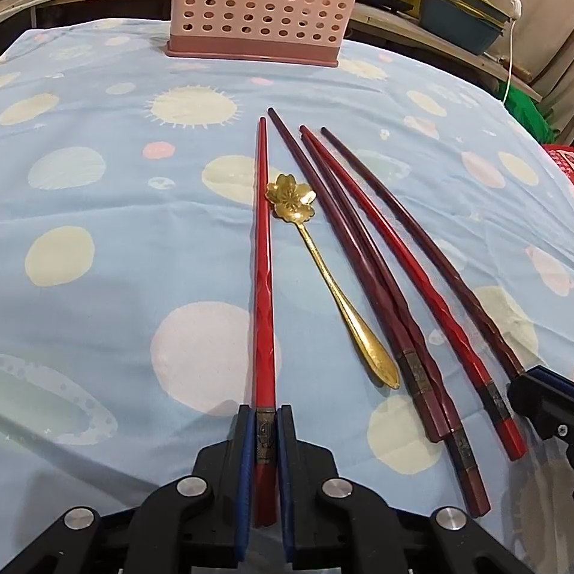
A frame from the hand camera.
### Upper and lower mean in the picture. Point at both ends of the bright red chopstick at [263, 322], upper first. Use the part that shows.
[261, 117] and [265, 526]

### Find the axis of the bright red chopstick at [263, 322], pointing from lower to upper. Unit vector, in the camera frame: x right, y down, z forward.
[-0.04, -0.80, 0.60]

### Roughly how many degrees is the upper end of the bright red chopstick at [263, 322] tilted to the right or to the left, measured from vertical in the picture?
1° left

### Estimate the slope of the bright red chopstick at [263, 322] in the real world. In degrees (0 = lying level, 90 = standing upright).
1°

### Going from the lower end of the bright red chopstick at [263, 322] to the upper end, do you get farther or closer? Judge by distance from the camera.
farther

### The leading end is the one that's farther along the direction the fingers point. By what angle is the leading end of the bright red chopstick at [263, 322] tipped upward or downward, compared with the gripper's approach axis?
43° up

